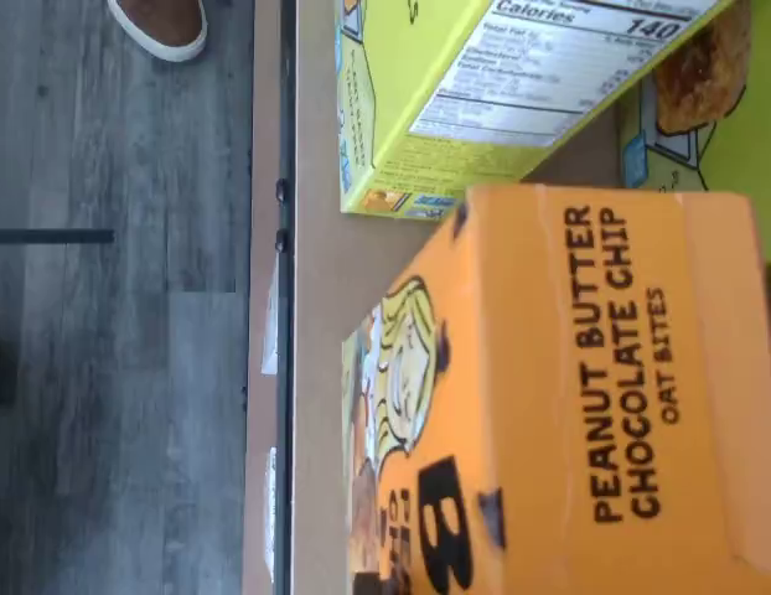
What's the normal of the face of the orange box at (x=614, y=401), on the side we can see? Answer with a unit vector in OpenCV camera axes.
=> x=0.11, y=-0.24, z=-0.96
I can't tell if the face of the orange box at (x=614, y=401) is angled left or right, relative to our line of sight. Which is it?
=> Right.
